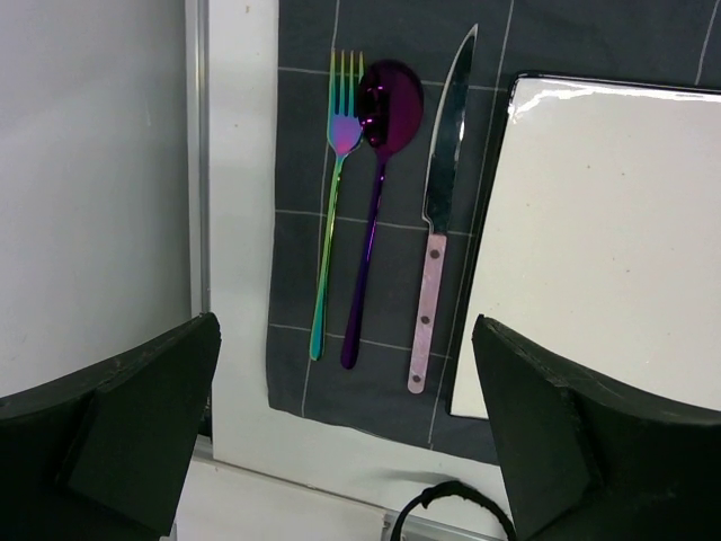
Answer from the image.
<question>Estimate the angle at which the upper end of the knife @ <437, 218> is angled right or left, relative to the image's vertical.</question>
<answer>7 degrees right</answer>
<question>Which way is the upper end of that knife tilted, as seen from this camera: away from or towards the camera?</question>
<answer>towards the camera</answer>
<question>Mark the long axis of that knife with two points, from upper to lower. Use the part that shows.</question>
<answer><461, 24> and <415, 393></answer>
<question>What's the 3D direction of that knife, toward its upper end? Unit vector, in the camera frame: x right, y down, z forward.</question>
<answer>x=0.07, y=-0.95, z=-0.29</answer>
